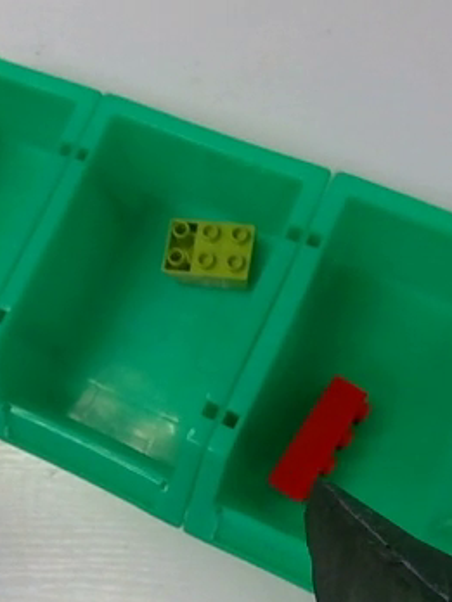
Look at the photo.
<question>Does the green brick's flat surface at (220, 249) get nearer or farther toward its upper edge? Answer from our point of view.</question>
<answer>Farther.</answer>
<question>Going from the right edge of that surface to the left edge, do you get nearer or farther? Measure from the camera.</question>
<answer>Farther.</answer>
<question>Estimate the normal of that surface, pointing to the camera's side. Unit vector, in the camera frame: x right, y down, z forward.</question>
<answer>[-0.16, -0.31, -0.94]</answer>
